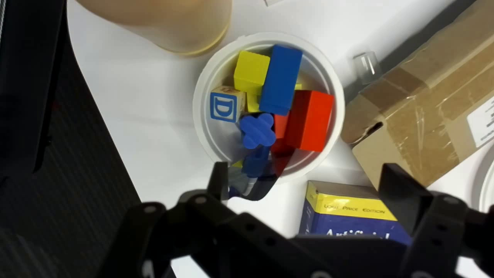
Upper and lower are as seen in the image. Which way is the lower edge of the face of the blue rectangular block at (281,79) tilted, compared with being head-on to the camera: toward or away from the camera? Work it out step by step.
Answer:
Normal (right, down, forward): [0.03, -0.16, -0.99]
Result: Toward
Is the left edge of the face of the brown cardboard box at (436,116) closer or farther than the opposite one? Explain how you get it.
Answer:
Normal (right, down, forward): [0.19, 0.33, -0.92]
Result: Closer
